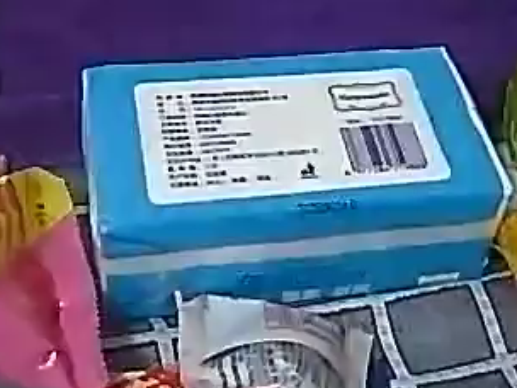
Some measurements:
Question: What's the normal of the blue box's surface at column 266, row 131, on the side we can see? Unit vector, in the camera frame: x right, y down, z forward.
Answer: x=0.08, y=-0.66, z=-0.74

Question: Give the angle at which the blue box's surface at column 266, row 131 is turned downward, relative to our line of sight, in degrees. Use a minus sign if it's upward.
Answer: -45

